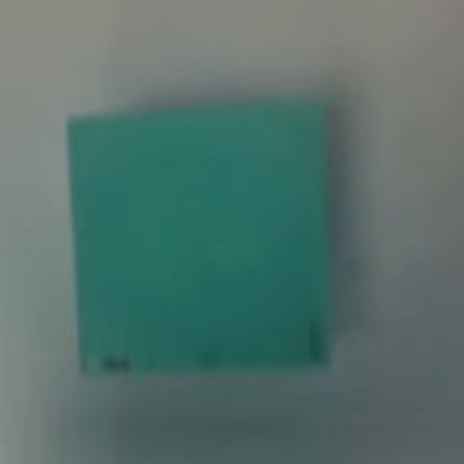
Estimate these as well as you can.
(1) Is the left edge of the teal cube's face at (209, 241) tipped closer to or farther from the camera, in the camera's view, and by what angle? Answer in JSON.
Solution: {"direction": "farther", "degrees": 2}
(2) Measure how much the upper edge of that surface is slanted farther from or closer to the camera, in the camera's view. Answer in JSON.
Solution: {"direction": "farther", "degrees": 6}
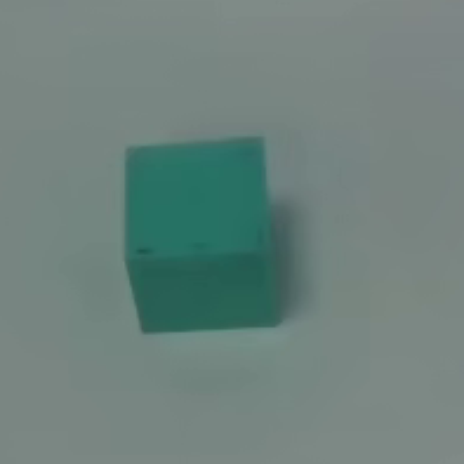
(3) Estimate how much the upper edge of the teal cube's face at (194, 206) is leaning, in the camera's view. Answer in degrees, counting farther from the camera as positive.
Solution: 39
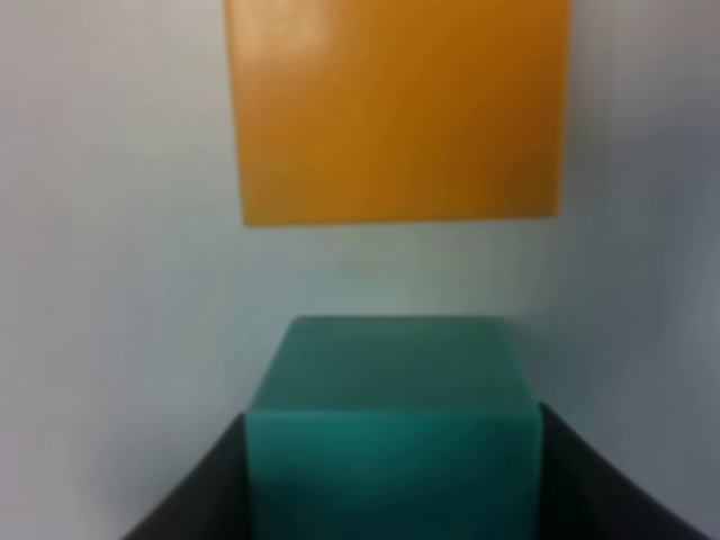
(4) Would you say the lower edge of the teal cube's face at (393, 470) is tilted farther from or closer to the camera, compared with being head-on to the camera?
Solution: farther
